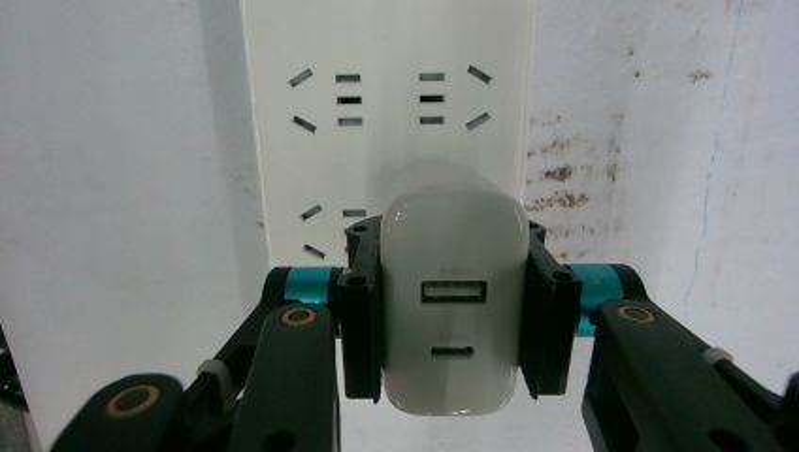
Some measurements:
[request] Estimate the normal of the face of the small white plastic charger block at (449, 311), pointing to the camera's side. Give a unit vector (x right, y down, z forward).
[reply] x=0.01, y=0.24, z=-0.97
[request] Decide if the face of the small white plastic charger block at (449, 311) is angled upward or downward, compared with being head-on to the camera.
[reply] down
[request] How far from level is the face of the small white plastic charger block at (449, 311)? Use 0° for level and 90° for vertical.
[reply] 3°
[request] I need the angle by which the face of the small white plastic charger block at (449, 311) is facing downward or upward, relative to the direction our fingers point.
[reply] 4° up
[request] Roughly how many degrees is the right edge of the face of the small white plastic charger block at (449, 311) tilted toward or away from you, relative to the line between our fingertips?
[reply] 0°
